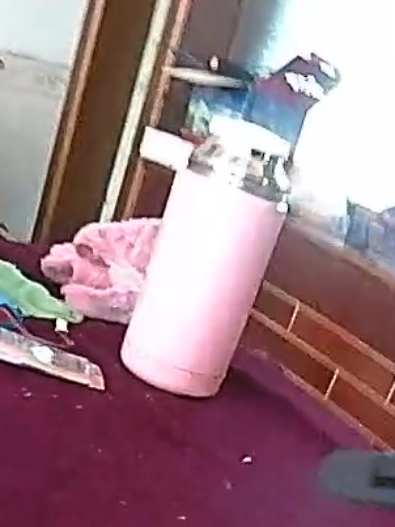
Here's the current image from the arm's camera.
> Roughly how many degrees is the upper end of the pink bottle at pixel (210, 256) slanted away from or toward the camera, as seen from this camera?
Toward the camera by 6°
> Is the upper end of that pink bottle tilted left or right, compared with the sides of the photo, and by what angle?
Right by 18°
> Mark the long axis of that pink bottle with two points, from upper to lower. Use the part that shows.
(251, 125) and (164, 389)
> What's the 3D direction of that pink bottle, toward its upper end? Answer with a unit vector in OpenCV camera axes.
(0.33, -0.94, -0.12)
